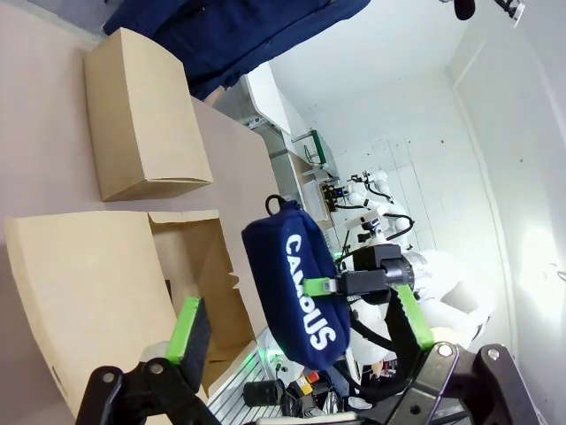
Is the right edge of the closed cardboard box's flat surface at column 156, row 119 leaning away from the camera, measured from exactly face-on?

yes

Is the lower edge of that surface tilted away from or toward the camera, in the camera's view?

toward

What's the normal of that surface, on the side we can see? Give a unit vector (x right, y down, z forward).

x=0.92, y=-0.27, z=-0.29

